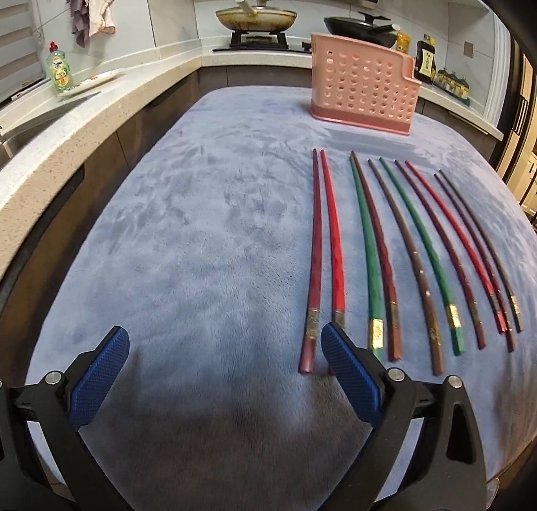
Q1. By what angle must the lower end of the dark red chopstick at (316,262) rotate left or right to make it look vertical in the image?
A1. turn it right by 2°

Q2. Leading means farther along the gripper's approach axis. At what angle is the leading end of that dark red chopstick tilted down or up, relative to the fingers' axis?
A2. up by 39°

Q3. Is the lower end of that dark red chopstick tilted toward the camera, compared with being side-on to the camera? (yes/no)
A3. yes

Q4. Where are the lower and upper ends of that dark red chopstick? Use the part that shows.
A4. (304,374) and (314,149)

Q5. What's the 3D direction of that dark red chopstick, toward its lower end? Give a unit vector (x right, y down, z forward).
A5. (-0.15, 0.78, -0.60)

